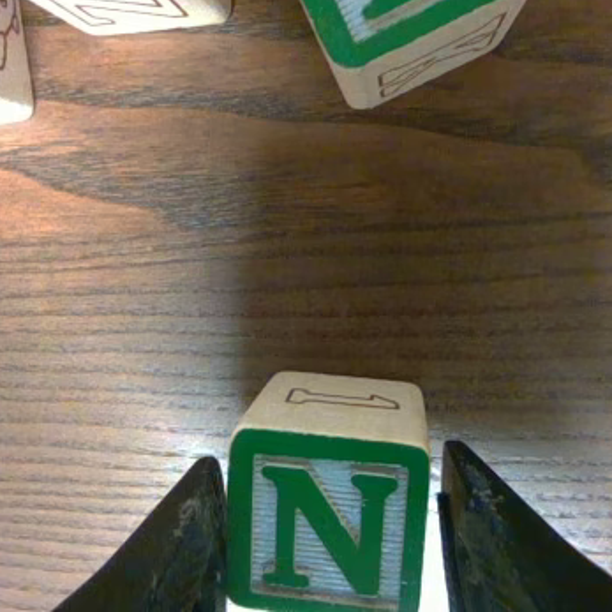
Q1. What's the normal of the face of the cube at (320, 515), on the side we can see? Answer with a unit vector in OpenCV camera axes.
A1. (-0.14, 0.09, -0.99)

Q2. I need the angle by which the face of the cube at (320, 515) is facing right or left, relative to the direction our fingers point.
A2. 7° left

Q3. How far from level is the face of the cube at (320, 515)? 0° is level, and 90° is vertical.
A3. 3°

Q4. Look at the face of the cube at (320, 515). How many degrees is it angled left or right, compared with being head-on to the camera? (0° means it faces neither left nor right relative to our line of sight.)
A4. 7° left

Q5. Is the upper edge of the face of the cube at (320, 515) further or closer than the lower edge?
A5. closer

